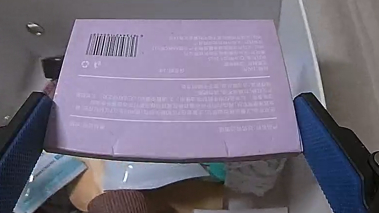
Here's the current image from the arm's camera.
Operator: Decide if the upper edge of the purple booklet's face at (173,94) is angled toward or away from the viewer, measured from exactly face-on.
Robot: Away from the viewer
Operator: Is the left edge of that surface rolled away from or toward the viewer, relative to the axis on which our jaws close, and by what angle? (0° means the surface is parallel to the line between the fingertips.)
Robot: 2 degrees away from the viewer
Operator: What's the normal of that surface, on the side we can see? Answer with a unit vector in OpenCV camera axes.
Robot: [0.02, -0.36, -0.93]
